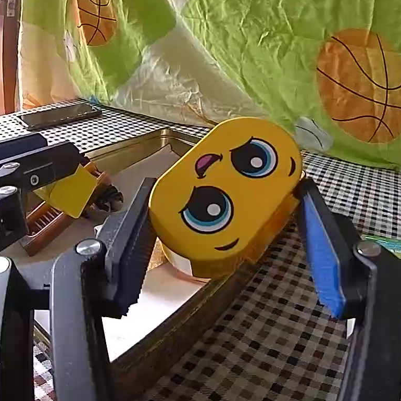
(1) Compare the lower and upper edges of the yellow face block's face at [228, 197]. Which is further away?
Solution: the upper edge
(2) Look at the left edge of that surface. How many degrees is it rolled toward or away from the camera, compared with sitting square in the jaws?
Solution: toward the camera by 3°
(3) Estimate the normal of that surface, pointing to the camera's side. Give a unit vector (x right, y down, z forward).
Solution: x=-0.01, y=-0.39, z=-0.92
